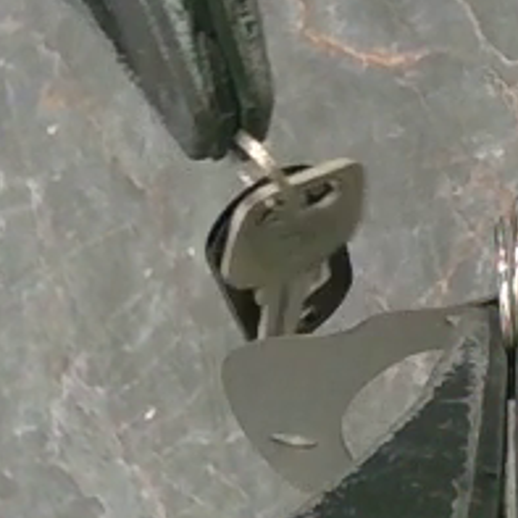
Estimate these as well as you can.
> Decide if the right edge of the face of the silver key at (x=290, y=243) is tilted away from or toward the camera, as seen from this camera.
away
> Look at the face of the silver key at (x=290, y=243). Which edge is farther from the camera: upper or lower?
lower
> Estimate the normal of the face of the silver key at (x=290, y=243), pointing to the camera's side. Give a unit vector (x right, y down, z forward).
x=0.47, y=0.62, z=-0.62
